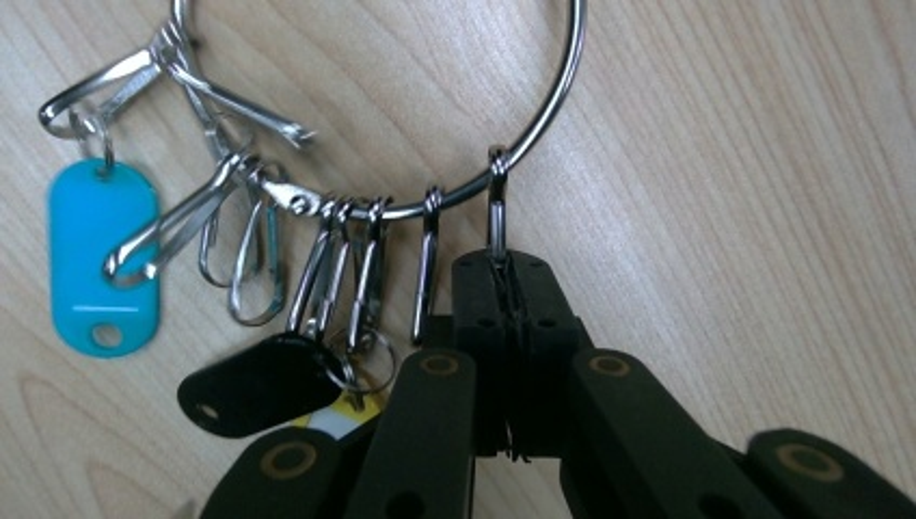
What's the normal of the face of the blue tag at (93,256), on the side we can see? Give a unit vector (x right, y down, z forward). (0.05, 0.19, -0.98)
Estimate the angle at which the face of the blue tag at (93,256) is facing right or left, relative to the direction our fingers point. Right by 2°.
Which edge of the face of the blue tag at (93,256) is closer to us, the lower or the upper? The upper edge.
